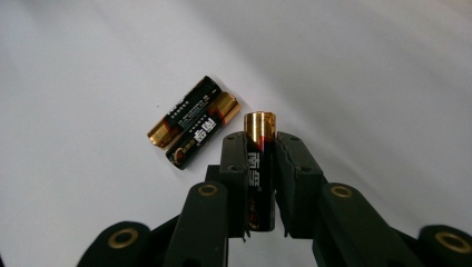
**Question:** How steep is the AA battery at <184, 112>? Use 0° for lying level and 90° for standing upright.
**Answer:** 0 deg

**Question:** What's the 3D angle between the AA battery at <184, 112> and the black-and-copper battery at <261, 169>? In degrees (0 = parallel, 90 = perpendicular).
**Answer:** 45 deg

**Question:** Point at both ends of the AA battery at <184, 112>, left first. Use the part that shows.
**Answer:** <153, 143> and <215, 82>

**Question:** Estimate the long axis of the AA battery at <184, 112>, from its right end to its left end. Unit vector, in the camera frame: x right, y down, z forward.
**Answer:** [-0.70, 0.71, -0.04]

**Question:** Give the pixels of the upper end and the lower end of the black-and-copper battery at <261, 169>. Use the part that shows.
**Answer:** <260, 111> and <262, 230>

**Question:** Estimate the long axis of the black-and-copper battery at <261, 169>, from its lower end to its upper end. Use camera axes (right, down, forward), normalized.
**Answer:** [-0.01, -0.99, 0.16]

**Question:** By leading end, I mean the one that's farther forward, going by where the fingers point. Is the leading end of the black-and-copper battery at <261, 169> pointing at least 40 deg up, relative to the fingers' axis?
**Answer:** Yes

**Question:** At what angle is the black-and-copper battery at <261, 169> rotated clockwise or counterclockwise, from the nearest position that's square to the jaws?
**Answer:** 1 deg counterclockwise

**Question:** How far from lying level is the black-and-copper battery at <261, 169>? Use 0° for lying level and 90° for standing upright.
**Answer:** 5 deg

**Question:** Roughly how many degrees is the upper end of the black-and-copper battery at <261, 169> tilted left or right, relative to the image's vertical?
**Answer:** 1 deg left

